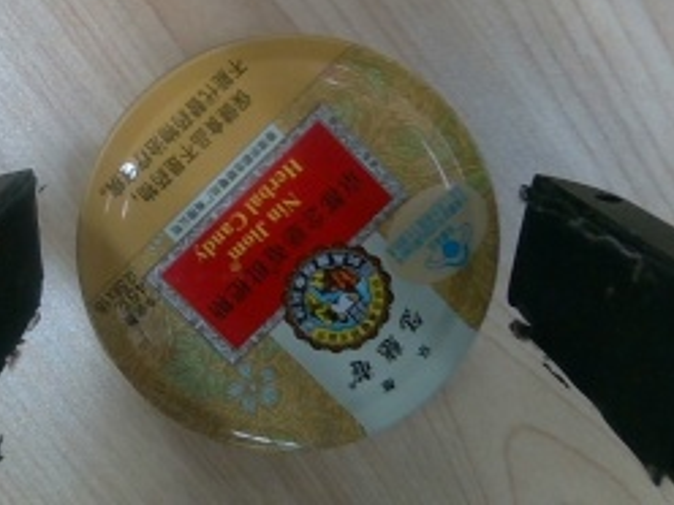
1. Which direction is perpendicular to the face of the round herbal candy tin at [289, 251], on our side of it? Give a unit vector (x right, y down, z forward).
x=0.22, y=0.20, z=-0.95
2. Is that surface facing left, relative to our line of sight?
No.
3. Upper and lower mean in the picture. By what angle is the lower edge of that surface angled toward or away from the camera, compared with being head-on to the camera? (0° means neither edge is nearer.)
Away by 12°.
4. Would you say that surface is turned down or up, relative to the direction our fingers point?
Up.
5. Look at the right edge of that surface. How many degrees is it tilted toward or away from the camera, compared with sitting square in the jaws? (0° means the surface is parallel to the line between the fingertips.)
Away by 1°.
